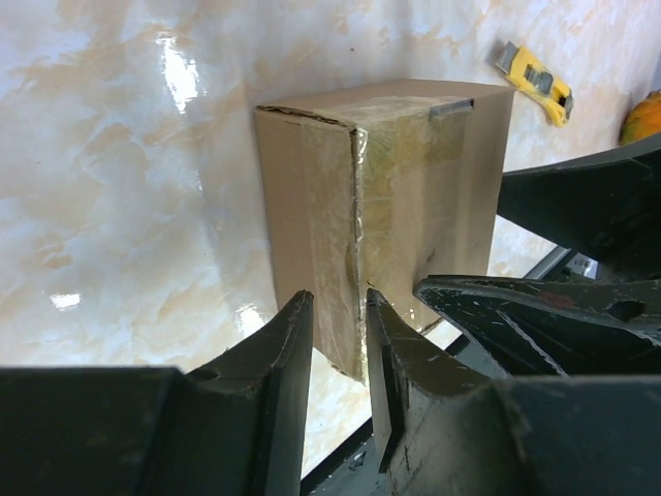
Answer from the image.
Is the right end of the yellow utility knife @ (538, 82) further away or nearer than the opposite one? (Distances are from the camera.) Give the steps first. Ends: right (574, 115); left (501, 50)
Axis, left to right (right, down, forward): (0.72, 0.02, 0.70)
Result: Further away.
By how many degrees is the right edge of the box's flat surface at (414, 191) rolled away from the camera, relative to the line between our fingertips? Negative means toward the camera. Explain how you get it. Normal (right, down, forward): (0.65, 0.33, -0.68)
Line between the fingertips: (1.00, 0.00, -0.03)
Result: 42
